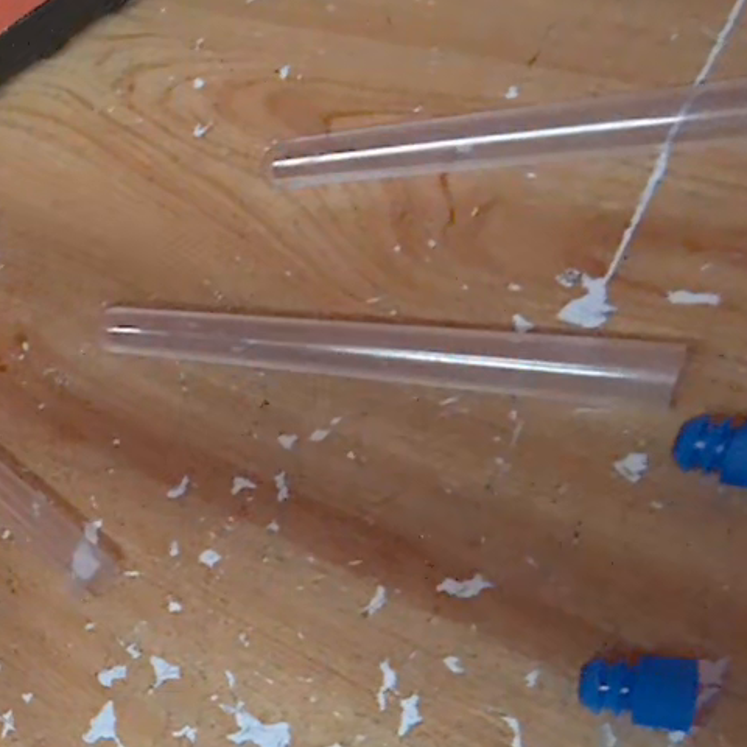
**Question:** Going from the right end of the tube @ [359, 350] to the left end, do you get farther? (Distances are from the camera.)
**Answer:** yes

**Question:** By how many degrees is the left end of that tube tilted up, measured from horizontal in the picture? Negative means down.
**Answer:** 5

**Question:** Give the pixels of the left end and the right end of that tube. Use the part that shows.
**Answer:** [102, 327] and [680, 378]

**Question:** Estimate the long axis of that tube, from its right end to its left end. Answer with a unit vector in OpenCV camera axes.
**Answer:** (-0.96, -0.17, 0.21)

